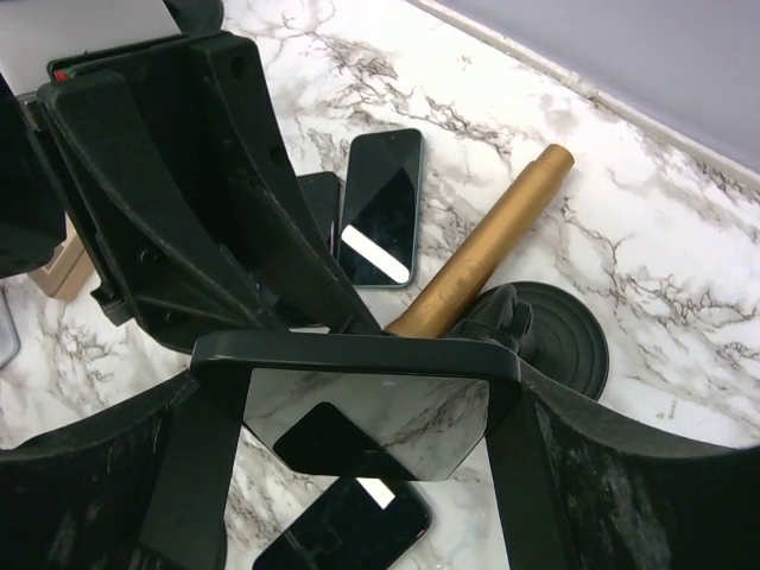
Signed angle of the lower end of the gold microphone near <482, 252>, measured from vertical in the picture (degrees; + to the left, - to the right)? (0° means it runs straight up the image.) 38
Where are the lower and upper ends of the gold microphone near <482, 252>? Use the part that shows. <407, 347> and <564, 147>
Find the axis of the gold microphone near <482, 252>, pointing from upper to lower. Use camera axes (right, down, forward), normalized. [-0.62, 0.78, -0.06]
